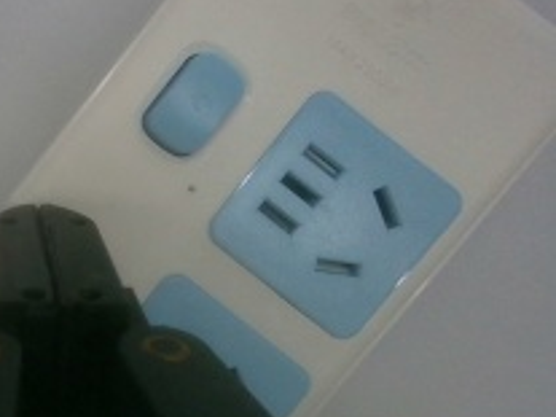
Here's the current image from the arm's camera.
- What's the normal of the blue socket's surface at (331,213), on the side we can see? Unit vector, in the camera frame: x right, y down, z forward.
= (0.40, 0.03, -0.91)
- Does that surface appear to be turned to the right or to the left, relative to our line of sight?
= to the right
